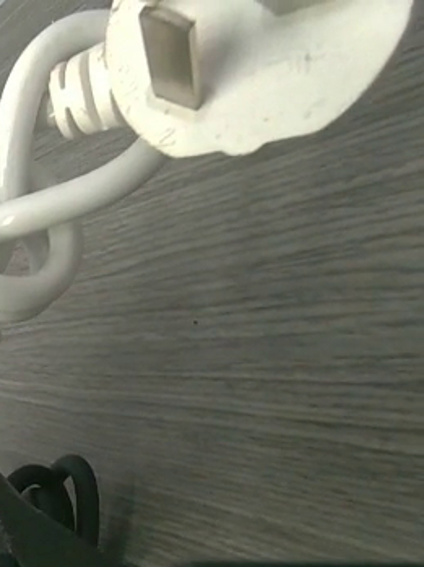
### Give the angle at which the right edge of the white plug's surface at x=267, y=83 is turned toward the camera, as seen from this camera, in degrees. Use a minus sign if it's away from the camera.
-3

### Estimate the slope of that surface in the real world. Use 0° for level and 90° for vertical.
48°.

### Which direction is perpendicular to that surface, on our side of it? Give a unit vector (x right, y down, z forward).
[0.00, 0.12, -0.99]

